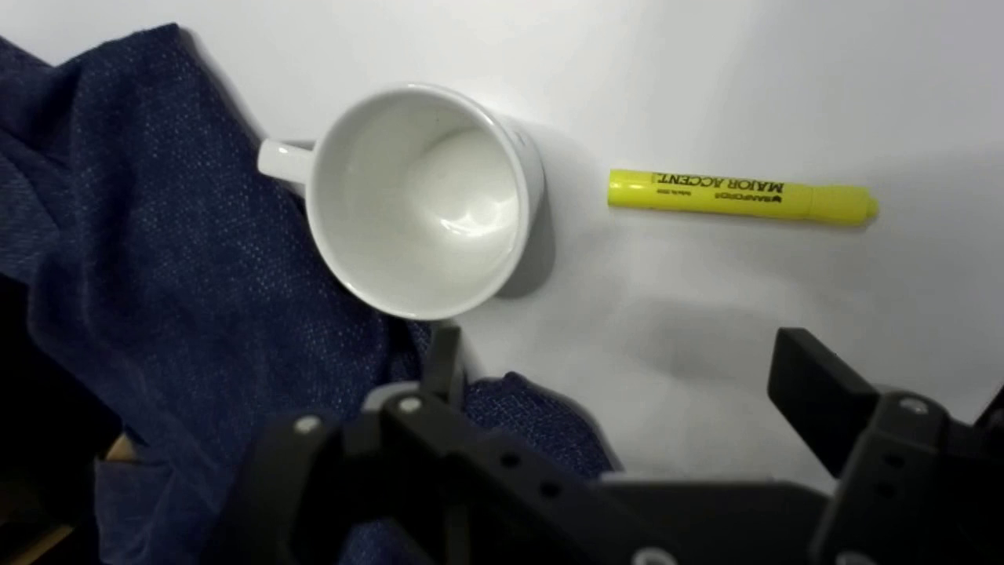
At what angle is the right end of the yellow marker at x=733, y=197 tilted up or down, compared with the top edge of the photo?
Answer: 5° down.
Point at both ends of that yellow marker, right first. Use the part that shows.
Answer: x=878, y=209 and x=608, y=186
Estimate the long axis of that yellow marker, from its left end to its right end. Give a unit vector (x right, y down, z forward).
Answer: x=0.98, y=0.11, z=-0.19
